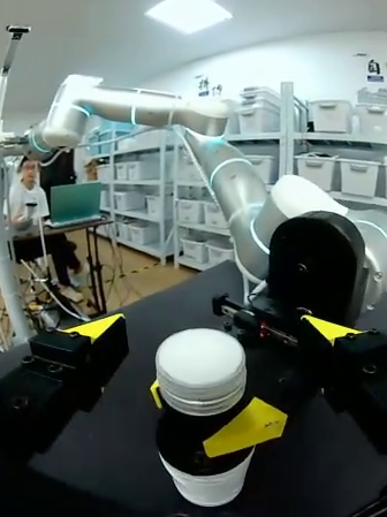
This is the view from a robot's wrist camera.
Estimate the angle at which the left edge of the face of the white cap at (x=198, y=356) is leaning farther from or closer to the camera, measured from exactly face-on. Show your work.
Normal (right, down, forward): [-0.02, -0.93, -0.37]
Result: farther by 2°
